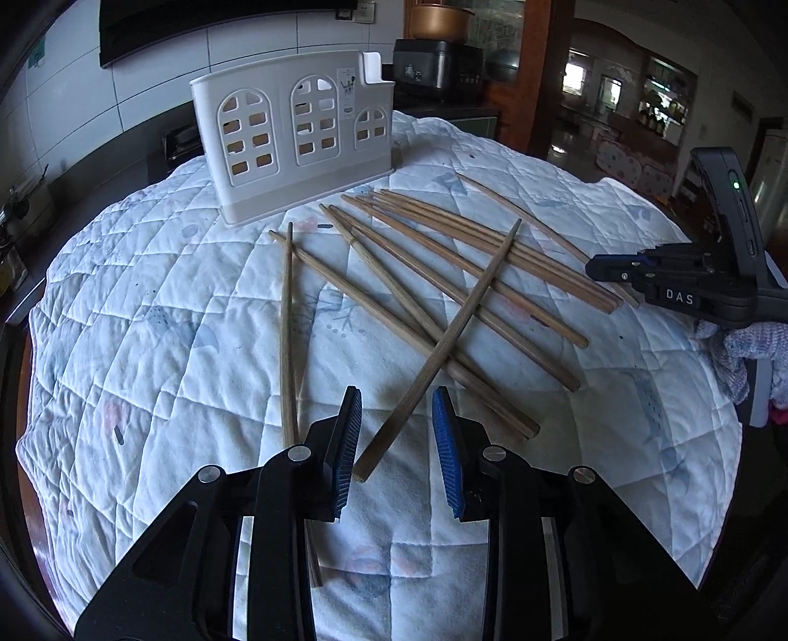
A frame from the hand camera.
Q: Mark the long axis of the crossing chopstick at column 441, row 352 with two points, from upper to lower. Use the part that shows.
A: column 519, row 221 and column 355, row 478
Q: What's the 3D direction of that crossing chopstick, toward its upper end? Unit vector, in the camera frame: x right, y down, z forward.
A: x=0.53, y=-0.63, z=0.57
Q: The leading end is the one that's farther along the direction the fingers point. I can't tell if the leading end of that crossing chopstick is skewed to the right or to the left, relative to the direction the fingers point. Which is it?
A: right
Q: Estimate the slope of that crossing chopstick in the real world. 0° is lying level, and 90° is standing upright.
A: 1 degree
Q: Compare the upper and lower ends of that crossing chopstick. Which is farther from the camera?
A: upper
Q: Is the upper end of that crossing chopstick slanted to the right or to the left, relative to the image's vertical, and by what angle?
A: right by 33 degrees
